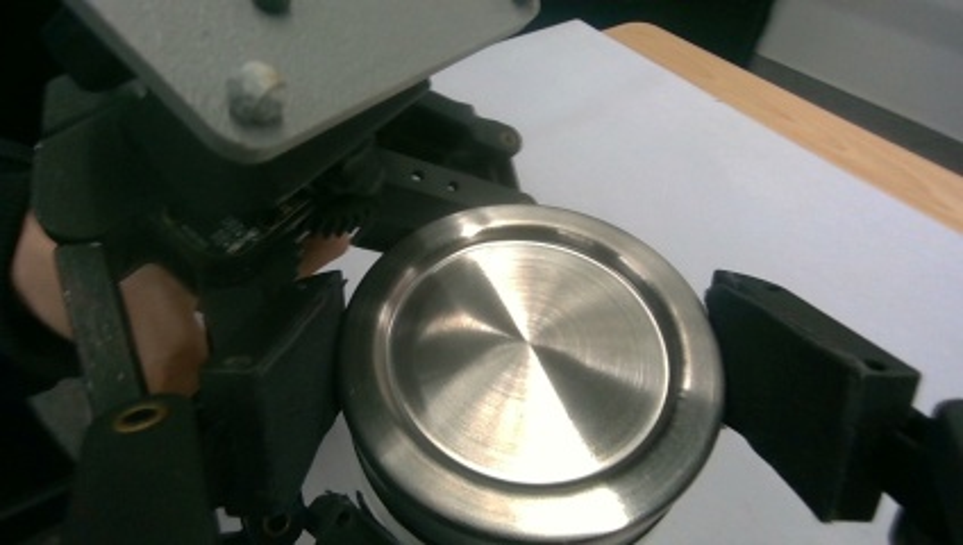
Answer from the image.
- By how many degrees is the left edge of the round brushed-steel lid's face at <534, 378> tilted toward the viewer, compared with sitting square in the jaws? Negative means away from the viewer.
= 1
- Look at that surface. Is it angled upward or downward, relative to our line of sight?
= Up.
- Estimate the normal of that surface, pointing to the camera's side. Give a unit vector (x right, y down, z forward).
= [0.04, -0.55, -0.84]
